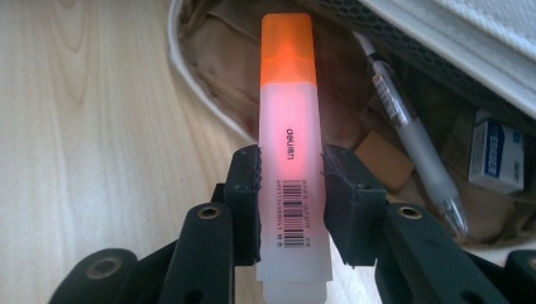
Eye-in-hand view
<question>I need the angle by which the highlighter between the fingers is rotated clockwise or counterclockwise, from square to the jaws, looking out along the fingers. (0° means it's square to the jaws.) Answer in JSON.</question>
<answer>{"direction": "none", "degrees": 0}</answer>
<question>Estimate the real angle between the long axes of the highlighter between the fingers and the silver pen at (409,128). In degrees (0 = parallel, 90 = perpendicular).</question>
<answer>16 degrees</answer>
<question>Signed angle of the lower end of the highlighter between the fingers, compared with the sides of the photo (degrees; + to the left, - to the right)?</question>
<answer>-2</answer>
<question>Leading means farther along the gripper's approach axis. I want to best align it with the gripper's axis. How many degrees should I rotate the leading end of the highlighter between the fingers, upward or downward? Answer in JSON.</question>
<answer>{"turn": "down", "degrees": 46}</answer>
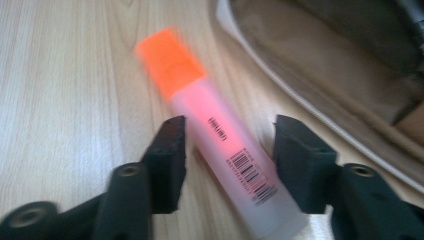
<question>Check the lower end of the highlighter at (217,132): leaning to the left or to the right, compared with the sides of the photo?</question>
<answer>right</answer>
